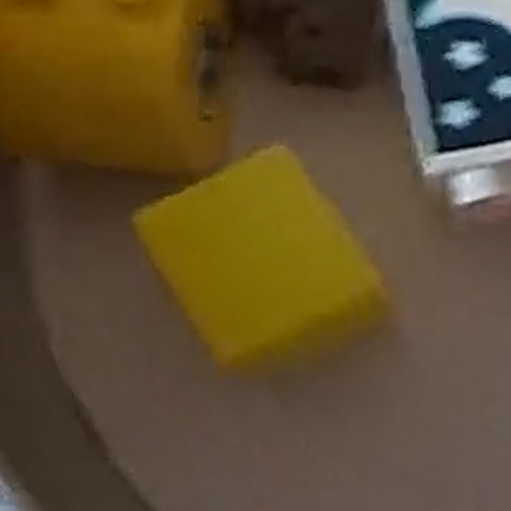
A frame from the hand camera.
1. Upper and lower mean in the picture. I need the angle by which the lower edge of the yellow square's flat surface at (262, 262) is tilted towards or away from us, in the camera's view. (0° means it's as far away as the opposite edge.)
Towards by 14°
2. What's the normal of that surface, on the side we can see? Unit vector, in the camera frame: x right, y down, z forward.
[-0.15, -0.24, -0.96]
